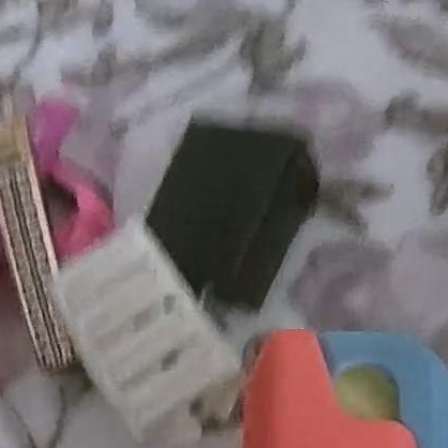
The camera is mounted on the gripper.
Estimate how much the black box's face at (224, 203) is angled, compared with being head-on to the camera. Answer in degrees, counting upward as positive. 31
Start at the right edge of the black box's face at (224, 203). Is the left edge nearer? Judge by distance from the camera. No
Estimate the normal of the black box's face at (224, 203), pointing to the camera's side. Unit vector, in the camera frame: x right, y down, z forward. (-0.30, -0.46, -0.83)
